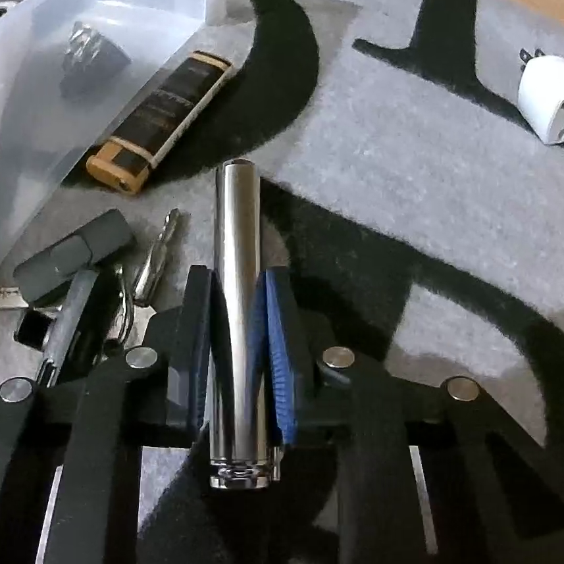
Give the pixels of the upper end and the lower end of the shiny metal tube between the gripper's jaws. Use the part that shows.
<233, 160> and <241, 489>
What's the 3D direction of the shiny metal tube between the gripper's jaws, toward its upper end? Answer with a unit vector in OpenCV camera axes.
[-0.08, -0.91, 0.41]
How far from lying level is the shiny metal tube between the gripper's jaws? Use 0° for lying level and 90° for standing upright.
2°
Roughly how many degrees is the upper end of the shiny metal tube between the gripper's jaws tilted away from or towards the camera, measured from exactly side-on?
22° away
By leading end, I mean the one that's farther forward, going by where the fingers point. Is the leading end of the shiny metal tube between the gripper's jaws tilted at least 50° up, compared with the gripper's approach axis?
nope
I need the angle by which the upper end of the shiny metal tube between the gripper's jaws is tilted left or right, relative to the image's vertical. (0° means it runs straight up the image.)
2° left
